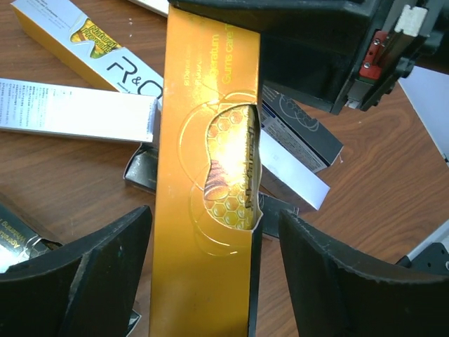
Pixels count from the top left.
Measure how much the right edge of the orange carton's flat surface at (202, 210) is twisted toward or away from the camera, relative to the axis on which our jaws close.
toward by 1°
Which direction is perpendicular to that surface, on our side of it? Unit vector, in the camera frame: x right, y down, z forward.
x=-0.01, y=-0.07, z=-1.00
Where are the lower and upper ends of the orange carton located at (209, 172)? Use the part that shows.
(207, 336) and (211, 9)
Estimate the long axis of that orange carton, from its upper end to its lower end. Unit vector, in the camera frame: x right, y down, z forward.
x=-0.01, y=1.00, z=-0.06
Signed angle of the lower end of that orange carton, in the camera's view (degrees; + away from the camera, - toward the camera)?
-3
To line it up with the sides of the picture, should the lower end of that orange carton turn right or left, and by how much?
turn it right by 1°
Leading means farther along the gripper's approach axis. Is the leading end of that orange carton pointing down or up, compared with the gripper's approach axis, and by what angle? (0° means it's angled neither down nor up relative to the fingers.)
up by 39°
